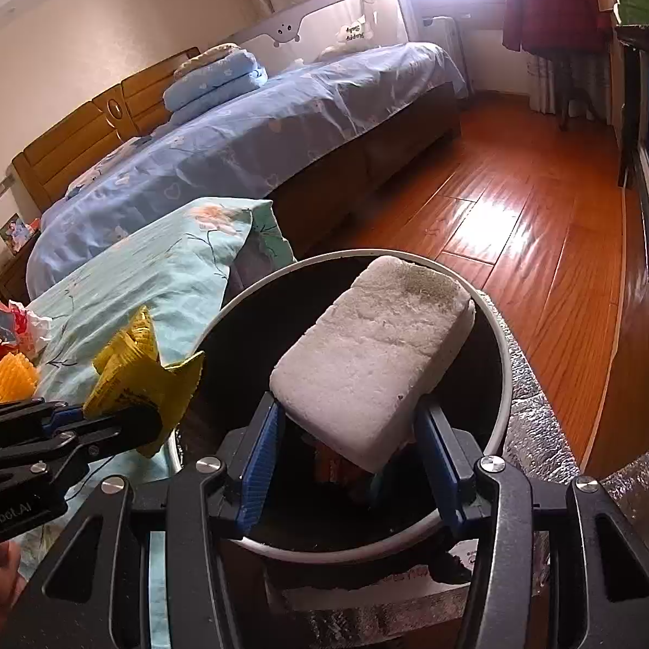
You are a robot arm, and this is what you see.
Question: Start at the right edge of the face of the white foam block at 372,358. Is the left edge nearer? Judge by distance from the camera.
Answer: no

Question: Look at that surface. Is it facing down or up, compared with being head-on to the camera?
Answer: up

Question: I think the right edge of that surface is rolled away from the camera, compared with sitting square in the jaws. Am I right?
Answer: no

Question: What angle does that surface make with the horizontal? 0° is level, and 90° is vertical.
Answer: 4 degrees

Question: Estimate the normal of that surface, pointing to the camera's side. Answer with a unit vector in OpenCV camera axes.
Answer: [-0.25, -0.62, -0.74]

